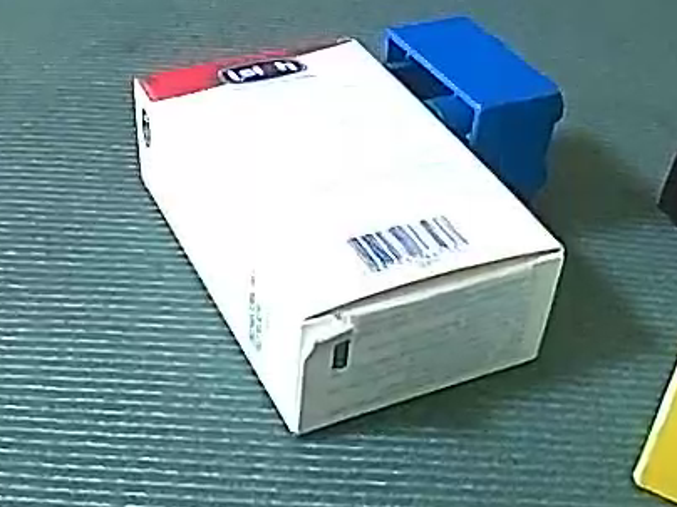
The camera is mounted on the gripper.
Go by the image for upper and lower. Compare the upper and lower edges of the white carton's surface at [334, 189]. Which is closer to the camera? lower
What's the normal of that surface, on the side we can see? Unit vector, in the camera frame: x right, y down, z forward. (0.04, -0.77, -0.64)
